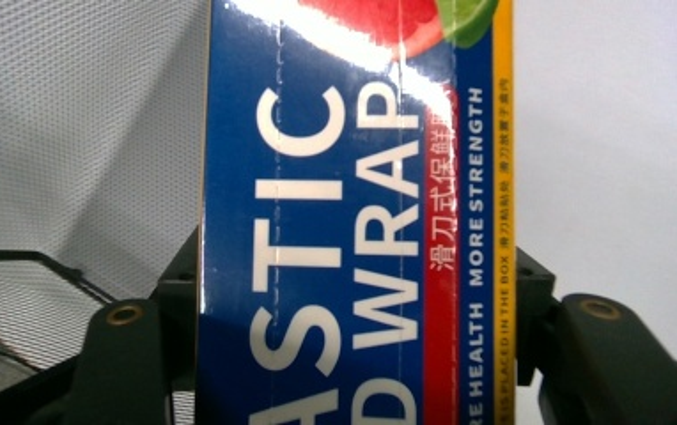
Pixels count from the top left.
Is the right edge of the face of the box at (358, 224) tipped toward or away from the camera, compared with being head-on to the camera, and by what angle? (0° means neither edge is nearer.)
4 degrees away
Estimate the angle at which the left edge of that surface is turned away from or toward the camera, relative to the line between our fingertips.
4 degrees away
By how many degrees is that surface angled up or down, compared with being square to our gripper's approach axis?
19 degrees up
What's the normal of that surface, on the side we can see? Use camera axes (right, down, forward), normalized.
[0.02, -0.02, -1.00]
